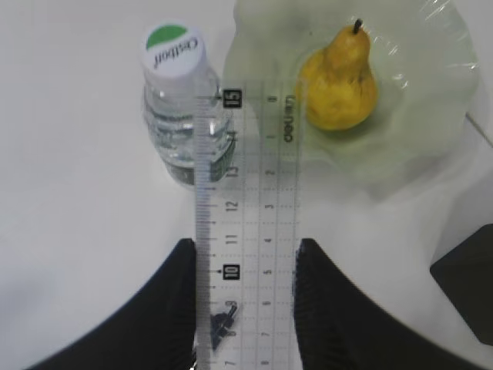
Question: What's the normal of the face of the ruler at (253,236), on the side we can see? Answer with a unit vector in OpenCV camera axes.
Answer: [0.04, 0.24, -0.97]

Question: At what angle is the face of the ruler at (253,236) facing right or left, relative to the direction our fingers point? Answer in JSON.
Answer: {"direction": "right", "degrees": 1}

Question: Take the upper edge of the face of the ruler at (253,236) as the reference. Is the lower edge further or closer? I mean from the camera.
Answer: Further

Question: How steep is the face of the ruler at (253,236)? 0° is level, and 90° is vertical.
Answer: 27 deg

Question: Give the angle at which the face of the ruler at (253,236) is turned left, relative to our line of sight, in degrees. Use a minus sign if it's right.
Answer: -4

